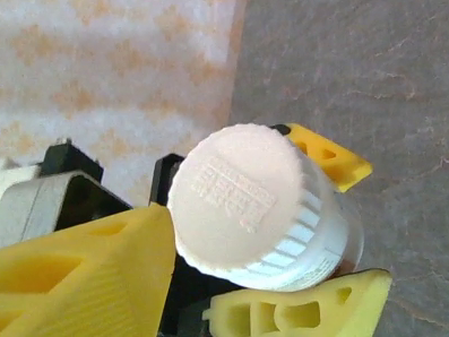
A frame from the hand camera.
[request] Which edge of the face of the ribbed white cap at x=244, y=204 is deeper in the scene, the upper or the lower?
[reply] The upper edge.
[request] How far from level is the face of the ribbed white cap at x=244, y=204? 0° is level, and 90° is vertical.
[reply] 41°.
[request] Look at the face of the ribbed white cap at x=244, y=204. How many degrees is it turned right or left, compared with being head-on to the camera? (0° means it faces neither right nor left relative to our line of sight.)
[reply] 26° left.
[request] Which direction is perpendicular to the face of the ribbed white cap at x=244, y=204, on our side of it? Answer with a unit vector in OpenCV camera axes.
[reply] x=-0.46, y=-0.29, z=-0.84
